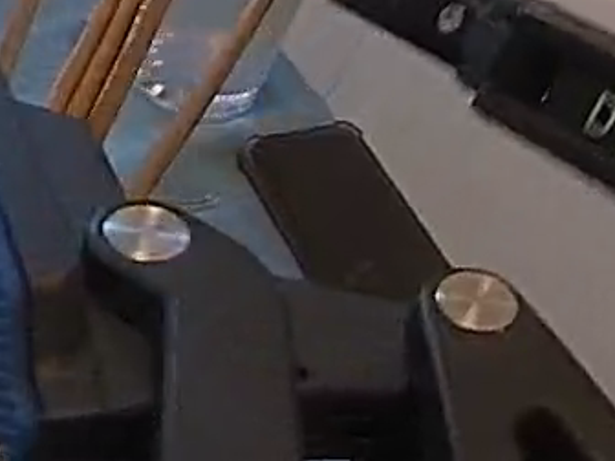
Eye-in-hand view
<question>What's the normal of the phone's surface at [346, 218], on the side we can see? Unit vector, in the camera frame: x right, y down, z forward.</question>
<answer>[0.37, -0.63, -0.69]</answer>
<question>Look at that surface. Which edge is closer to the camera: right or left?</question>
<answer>Left.</answer>
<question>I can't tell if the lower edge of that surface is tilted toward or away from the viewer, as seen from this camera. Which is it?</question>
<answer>Toward.</answer>
